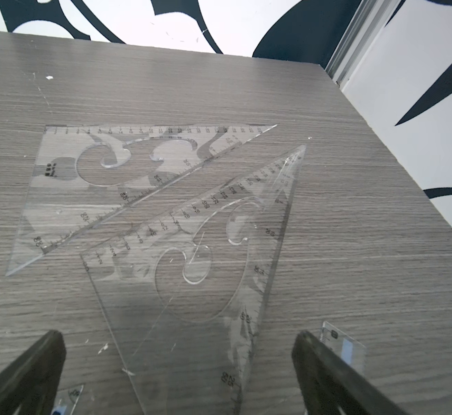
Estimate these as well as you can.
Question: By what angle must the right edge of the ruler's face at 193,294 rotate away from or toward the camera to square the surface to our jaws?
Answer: Turn it 6 degrees toward the camera

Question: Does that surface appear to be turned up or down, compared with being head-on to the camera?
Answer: Up

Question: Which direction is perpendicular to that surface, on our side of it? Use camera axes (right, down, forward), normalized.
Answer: x=0.24, y=-0.60, z=-0.76

